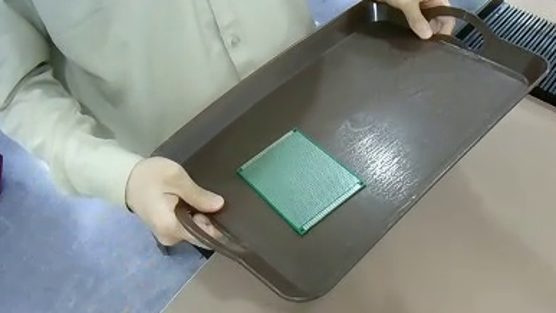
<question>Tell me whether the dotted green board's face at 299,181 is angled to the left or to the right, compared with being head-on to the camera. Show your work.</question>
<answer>Normal (right, down, forward): [-0.29, -0.65, -0.70]
Result: Left</answer>
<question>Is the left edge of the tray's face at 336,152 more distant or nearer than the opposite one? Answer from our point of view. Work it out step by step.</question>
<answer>Normal (right, down, forward): [-0.31, -0.65, -0.70]
Result: More distant</answer>
